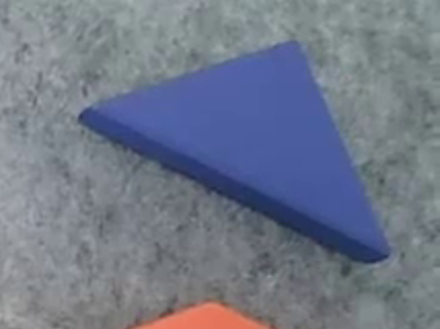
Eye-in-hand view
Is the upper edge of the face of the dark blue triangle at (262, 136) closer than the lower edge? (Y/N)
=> N
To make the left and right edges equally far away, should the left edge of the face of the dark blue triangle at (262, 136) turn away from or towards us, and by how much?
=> turn it 32° away from us
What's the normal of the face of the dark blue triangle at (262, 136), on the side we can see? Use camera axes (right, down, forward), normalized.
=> (0.48, -0.30, -0.83)
